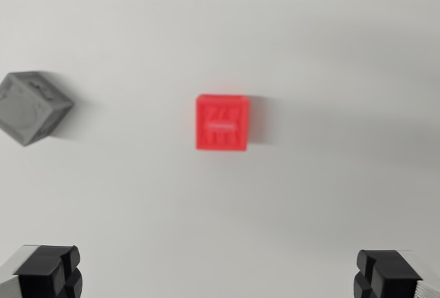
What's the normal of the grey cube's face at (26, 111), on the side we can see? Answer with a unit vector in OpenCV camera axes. x=0.01, y=0.24, z=-0.97
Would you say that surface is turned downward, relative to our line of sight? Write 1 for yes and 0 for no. 1
